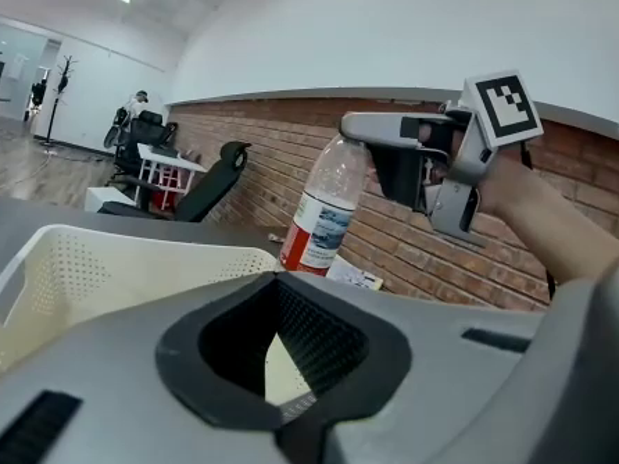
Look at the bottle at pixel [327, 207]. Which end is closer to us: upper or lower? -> Upper
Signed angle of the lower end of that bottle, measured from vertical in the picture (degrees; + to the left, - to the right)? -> 23
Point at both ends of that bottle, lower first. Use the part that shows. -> [297, 274] and [354, 140]
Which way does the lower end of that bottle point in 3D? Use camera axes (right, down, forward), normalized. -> (-0.39, 0.88, 0.27)
